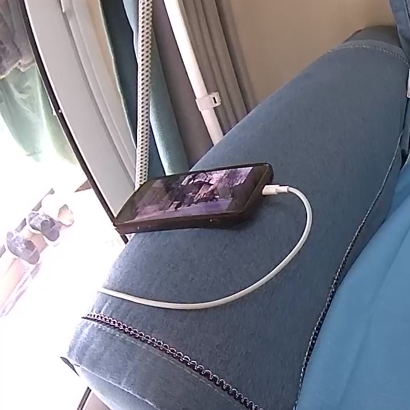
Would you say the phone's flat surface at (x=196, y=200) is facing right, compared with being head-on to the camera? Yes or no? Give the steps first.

Normal (right, down, forward): [-0.38, -0.77, -0.51]
Result: No.

